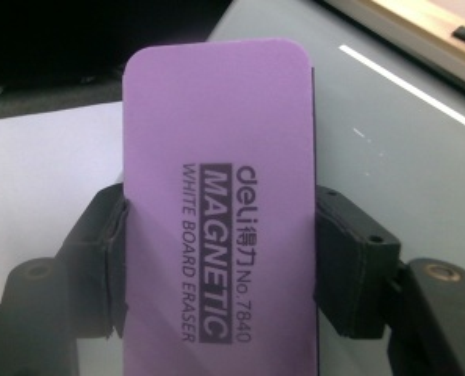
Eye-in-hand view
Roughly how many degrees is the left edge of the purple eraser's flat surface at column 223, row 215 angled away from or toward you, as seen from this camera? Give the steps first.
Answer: Normal (right, down, forward): [0.01, -0.01, -1.00]
Result: 1° away
